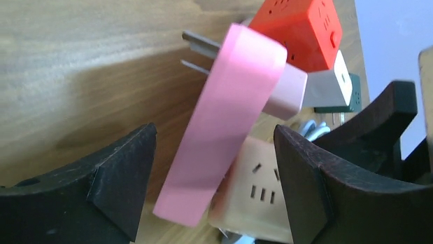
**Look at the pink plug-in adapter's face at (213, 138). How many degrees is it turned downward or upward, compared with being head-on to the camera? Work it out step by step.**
Normal (right, down, forward): (-0.04, 0.51, -0.86)
Result: 34° downward.

